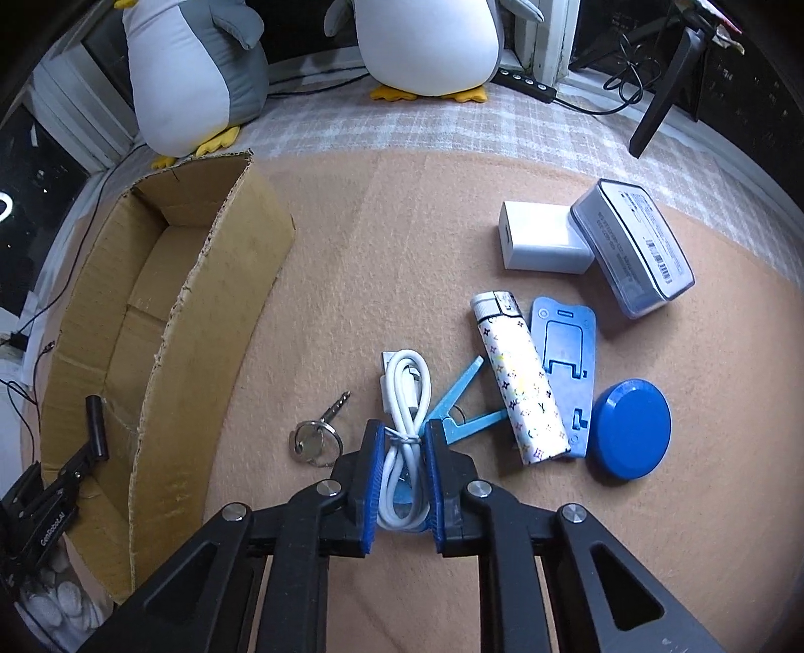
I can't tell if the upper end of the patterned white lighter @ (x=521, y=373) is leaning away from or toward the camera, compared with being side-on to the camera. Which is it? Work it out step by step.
Ends: upper (x=488, y=290); lower (x=548, y=459)
Axis, lower to upper (right, down, forward): (-0.21, -0.85, 0.49)
Result: away
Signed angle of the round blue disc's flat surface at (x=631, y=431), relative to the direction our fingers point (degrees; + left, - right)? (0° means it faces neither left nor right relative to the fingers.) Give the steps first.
Normal (right, down, forward): (-0.15, -0.33, -0.93)
Fingers: (0.00, -0.19, 0.98)
Result: 10
